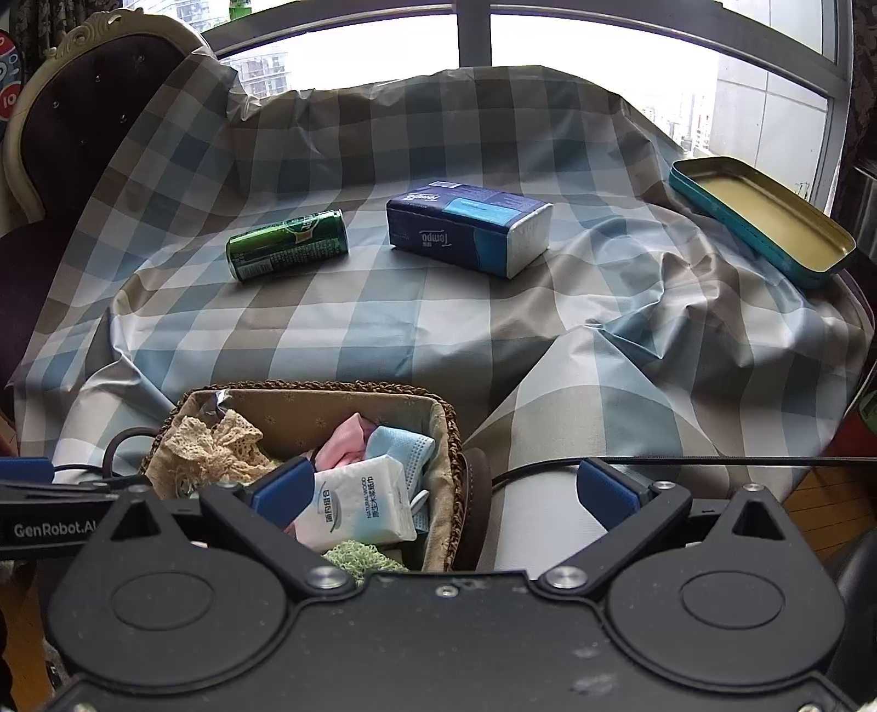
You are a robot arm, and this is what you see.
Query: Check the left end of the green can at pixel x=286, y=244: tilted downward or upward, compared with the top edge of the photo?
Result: Downward
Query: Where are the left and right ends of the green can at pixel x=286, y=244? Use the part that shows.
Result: x=227, y=262 and x=345, y=228
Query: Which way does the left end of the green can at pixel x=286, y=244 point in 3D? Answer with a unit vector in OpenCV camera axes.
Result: [-0.94, 0.27, -0.21]
